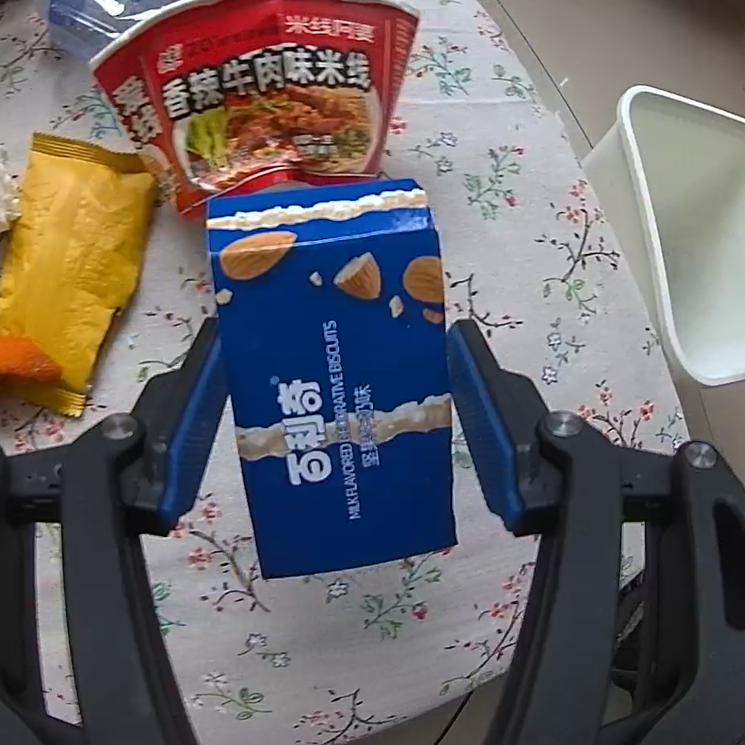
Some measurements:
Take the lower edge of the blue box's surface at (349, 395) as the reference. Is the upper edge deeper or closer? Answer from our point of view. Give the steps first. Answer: Normal (right, down, forward): [0.19, 0.24, -0.95]
Result: Closer.
